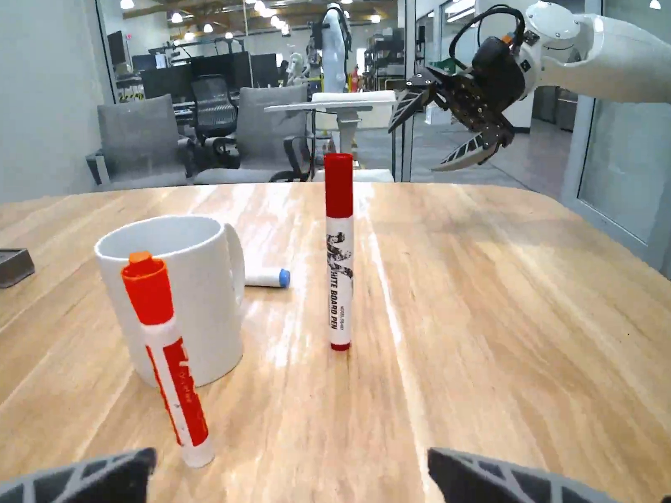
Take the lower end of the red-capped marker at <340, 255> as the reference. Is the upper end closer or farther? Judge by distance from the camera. closer
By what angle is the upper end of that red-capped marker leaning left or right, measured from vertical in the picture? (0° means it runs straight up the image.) 0°
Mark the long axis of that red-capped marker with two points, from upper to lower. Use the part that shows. <339, 153> and <340, 350>
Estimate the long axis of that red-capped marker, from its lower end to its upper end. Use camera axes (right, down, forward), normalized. (-0.02, -0.94, -0.34)
